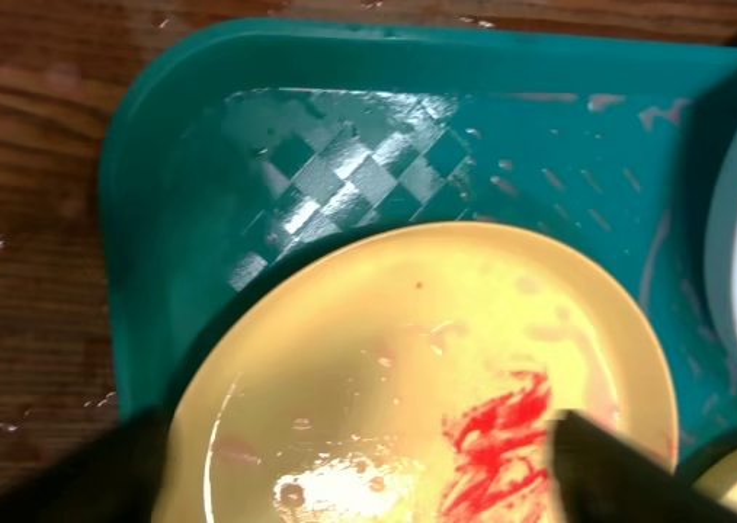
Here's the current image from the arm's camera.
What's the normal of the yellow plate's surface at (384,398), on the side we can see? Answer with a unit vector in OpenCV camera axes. (0.23, 0.16, -0.96)
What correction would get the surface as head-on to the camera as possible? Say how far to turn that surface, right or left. Turn it left by 17°
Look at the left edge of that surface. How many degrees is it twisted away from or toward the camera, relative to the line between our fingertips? Toward the camera by 13°
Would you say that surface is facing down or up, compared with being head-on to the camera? Down
